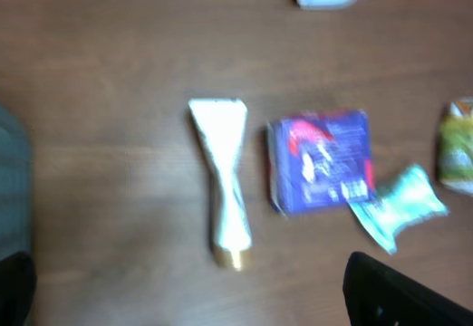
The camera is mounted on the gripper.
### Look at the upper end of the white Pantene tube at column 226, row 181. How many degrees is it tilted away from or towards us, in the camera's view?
away by 3 deg

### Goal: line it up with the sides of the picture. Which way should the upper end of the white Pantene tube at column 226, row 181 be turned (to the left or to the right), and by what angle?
turn it right by 6 deg

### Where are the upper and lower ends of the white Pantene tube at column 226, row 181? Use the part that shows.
column 217, row 95 and column 236, row 269

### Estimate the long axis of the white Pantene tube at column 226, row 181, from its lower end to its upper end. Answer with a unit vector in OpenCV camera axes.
[-0.11, -0.99, 0.10]

